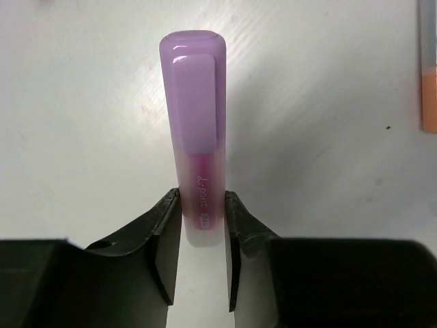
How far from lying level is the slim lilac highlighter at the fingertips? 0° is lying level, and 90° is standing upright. 23 degrees.
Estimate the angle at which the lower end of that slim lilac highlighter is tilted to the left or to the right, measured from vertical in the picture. 4 degrees right.
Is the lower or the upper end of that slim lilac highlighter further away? Lower.
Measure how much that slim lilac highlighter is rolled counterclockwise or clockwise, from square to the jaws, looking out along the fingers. 1 degree CCW.
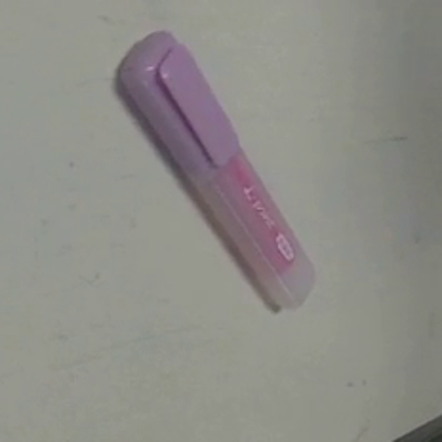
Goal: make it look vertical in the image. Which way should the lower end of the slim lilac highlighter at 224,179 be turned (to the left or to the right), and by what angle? Turn it 32 degrees left.
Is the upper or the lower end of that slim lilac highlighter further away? Lower.
